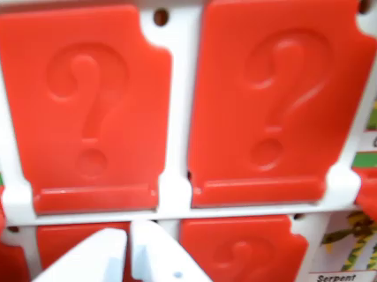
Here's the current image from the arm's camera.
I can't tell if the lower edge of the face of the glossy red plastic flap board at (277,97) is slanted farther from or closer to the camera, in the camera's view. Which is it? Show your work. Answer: Normal (right, down, forward): (0.23, 0.33, -0.91)
Result: farther
